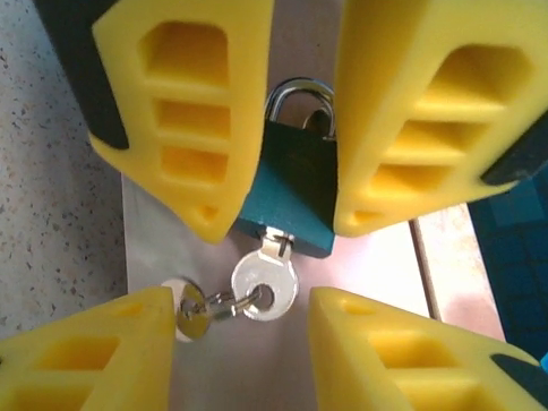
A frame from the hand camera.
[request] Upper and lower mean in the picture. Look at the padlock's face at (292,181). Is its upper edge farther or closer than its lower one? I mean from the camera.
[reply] farther
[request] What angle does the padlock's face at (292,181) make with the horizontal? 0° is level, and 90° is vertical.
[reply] 47 degrees
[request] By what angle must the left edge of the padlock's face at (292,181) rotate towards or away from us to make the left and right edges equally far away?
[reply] turn it 16 degrees away from us
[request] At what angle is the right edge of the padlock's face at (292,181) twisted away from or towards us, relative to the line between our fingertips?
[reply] 9 degrees away
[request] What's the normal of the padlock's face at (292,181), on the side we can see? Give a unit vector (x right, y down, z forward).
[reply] (0.21, -0.35, -0.91)
